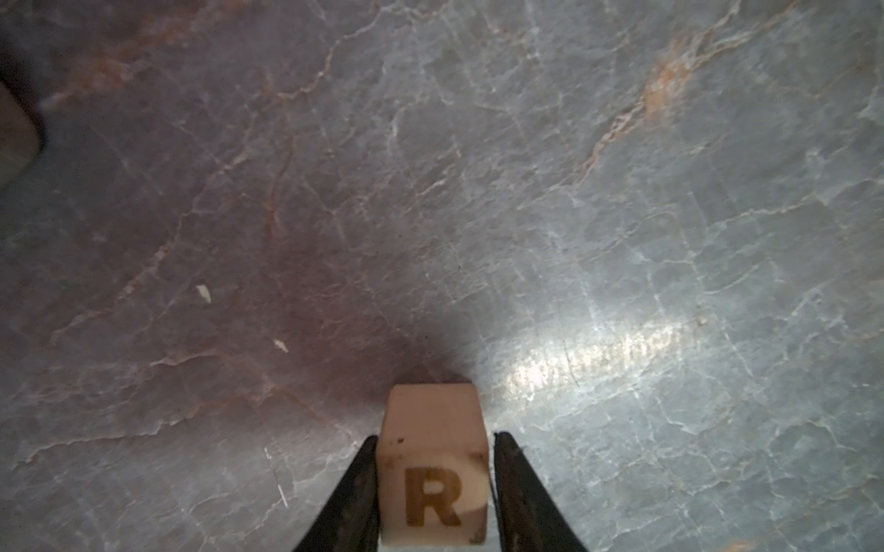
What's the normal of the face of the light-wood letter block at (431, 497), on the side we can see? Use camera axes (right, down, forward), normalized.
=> [0.05, 0.17, -0.98]
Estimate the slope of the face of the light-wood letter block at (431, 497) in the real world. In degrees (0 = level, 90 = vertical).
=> 3°.
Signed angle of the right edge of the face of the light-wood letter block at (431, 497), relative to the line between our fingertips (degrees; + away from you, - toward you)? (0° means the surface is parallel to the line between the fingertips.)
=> 2
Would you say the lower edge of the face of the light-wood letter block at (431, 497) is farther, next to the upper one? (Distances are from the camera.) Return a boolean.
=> True
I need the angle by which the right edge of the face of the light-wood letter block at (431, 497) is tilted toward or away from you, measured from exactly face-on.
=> Away by 1°.
